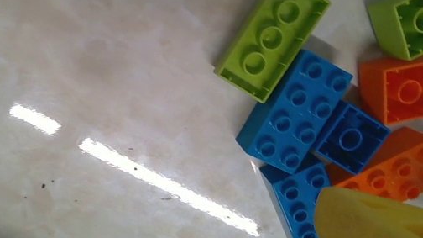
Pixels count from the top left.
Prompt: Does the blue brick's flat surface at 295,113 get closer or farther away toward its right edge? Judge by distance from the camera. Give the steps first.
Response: Normal (right, down, forward): [0.22, 0.31, -0.92]
Result: farther away

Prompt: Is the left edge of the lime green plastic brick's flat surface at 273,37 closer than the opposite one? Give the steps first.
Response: Normal (right, down, forward): [0.24, 0.33, -0.91]
Result: yes

